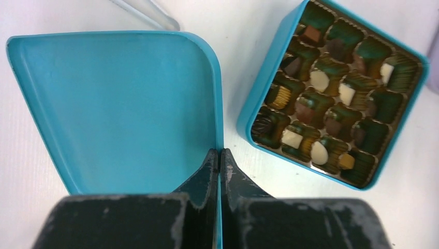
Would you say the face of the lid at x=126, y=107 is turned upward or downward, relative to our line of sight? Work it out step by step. Normal (right, down, forward): (-0.22, 0.34, -0.91)
Result: down
